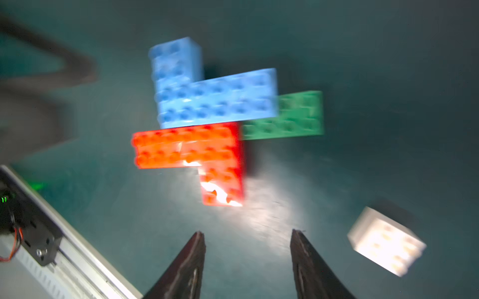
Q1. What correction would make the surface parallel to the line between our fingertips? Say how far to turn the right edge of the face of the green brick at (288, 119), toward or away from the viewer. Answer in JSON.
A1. {"turn": "away", "degrees": 12}

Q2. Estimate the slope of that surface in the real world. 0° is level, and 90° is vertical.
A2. 4 deg

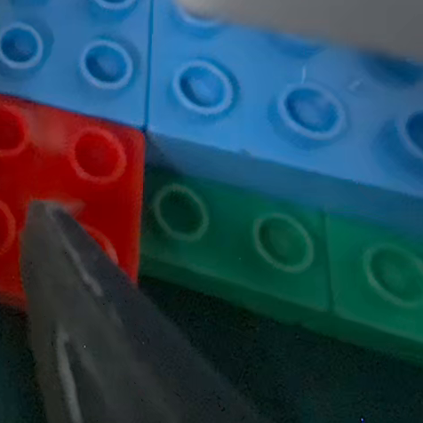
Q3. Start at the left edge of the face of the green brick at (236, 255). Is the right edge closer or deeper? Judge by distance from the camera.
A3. deeper

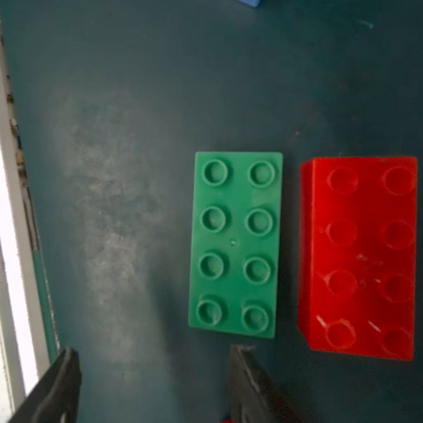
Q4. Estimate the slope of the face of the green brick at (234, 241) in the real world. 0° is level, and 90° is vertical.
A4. 2 deg

